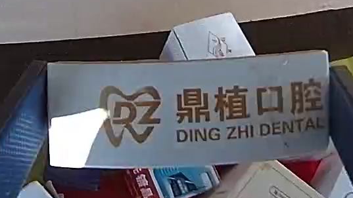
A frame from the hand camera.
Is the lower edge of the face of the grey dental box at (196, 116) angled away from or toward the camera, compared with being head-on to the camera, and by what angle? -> 4° away from the camera
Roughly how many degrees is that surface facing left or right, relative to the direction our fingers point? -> 1° left
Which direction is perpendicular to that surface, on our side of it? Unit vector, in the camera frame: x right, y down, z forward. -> [-0.03, 0.03, -1.00]
